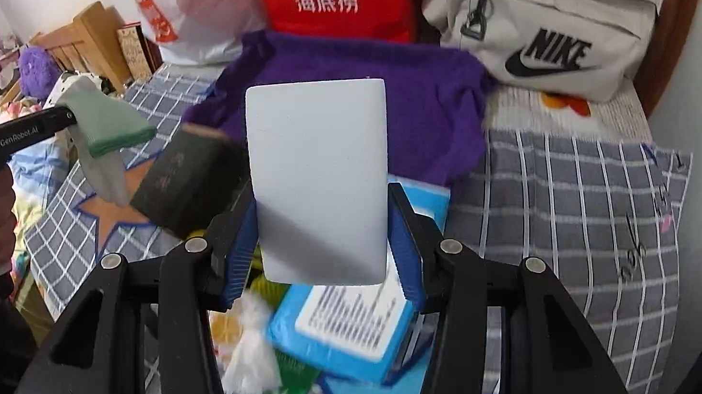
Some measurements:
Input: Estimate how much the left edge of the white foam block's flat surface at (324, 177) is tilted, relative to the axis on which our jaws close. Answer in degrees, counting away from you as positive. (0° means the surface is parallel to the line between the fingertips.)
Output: 8
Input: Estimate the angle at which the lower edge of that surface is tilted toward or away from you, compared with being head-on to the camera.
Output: away by 7°
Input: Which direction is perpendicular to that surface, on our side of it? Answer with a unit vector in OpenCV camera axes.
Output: [-0.05, 0.19, -0.98]
